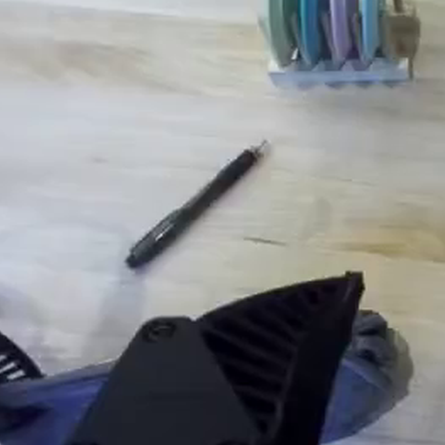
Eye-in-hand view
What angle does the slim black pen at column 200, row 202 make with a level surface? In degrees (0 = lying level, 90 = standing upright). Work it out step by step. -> Ends: right column 266, row 142; left column 128, row 266
Axis, left to right (right, down, forward): [0.70, -0.71, 0.10]
Up: [-0.37, -0.49, -0.79]
Result: 0°.
